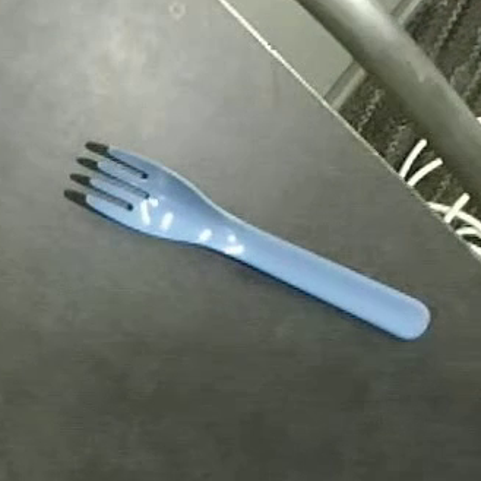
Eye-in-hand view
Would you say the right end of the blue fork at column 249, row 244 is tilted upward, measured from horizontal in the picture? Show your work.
Ends: right column 425, row 330; left column 77, row 161
Result: no
